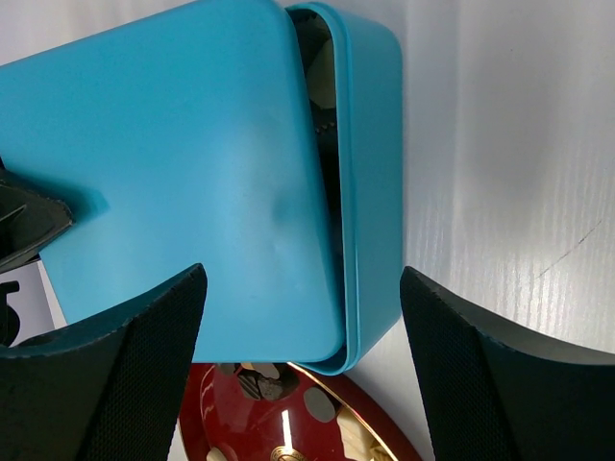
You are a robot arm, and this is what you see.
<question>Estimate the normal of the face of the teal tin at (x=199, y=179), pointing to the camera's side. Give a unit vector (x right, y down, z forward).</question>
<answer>[-0.29, 0.31, -0.91]</answer>
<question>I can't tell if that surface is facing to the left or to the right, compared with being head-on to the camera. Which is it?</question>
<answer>left</answer>
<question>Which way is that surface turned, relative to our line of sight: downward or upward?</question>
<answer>down</answer>
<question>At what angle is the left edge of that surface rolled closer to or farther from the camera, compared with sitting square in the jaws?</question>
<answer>farther by 17 degrees</answer>
